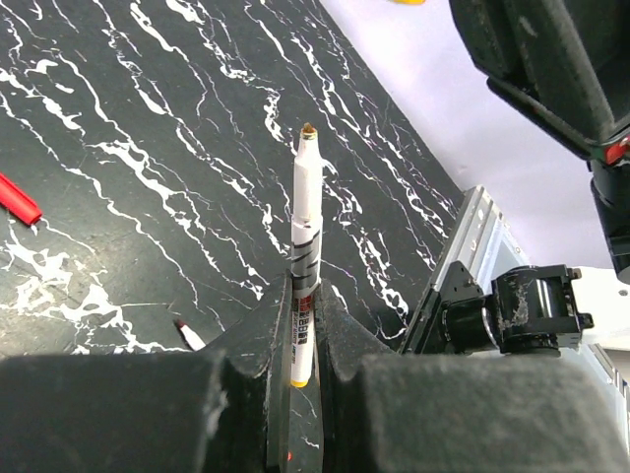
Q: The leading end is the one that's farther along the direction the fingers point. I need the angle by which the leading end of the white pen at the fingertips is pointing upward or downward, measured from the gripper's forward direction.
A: 73 degrees up.
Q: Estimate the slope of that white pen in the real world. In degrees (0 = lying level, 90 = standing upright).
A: 44 degrees.
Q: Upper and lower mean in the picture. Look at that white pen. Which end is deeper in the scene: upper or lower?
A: Lower.
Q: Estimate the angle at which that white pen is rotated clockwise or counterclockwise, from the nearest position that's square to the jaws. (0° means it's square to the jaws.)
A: 2 degrees CW.
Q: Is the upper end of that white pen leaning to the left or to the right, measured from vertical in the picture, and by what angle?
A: 3 degrees right.
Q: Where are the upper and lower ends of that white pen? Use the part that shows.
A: (312, 123) and (301, 386)
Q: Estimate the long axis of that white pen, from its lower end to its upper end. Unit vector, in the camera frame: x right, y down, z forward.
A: x=0.05, y=-0.84, z=-0.54
